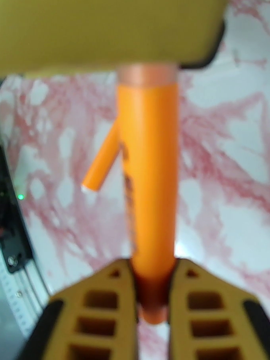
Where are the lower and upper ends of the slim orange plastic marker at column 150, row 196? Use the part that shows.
column 153, row 324 and column 149, row 64
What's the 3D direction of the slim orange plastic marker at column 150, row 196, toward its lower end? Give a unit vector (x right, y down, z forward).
x=0.03, y=0.89, z=0.45
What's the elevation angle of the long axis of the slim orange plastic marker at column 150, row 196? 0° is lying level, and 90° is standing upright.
29°
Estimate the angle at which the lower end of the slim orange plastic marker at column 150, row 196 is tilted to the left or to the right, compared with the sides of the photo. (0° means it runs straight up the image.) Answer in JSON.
{"direction": "right", "degrees": 1}
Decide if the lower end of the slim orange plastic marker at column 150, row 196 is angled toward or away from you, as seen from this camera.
away
